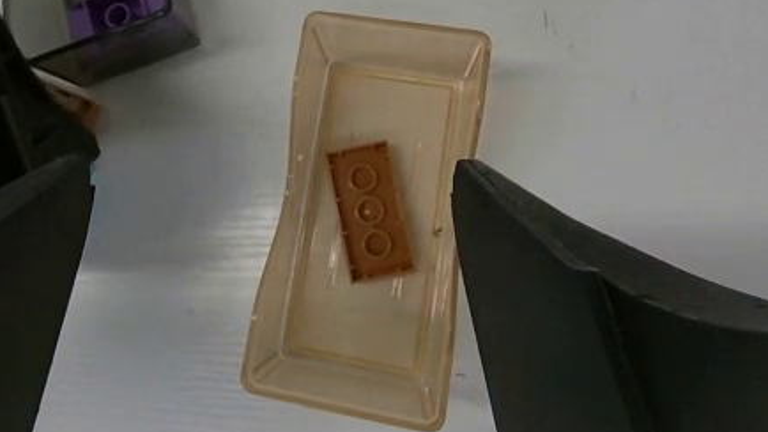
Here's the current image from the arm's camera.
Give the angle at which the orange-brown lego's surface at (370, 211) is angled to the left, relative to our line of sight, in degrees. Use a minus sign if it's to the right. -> 3
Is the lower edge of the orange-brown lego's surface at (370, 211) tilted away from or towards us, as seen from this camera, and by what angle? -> 1° towards.
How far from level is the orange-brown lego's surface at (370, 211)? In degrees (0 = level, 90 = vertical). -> 2°.
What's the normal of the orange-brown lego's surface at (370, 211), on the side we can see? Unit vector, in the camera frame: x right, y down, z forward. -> [-0.04, -0.01, -1.00]
